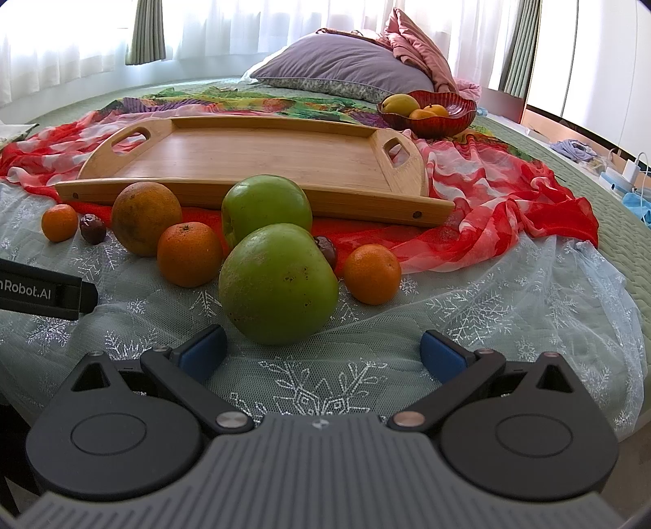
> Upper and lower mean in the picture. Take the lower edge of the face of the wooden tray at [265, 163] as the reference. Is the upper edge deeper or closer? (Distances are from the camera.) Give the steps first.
Normal (right, down, forward): x=0.10, y=-0.77, z=-0.62
Result: Deeper
